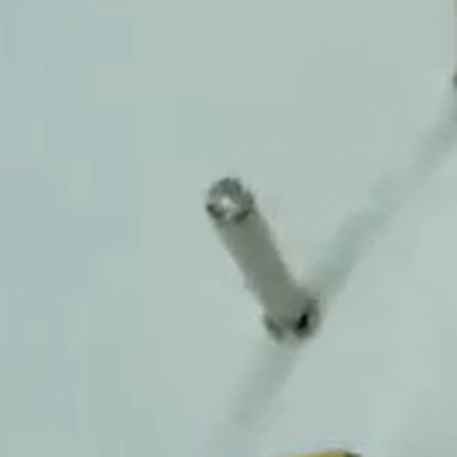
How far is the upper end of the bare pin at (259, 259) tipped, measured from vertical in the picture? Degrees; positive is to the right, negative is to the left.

-29

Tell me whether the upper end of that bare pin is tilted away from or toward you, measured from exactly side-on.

toward

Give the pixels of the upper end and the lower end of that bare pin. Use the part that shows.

(218, 181) and (303, 336)

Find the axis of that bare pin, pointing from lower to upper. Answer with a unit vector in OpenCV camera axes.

x=-0.34, y=-0.59, z=-0.74

